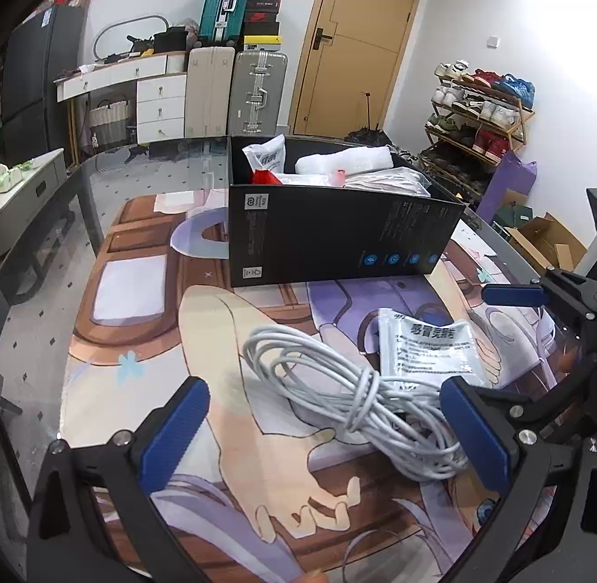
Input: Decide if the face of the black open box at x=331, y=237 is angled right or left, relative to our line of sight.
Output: Right
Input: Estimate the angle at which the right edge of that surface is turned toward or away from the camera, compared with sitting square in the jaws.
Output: Away by 18 deg
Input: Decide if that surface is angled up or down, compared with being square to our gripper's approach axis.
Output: Down
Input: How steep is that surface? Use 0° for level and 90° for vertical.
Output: 90 deg
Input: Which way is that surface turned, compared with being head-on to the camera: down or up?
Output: Down
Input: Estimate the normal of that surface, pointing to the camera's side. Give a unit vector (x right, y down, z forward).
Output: (0.25, 0.70, -0.67)
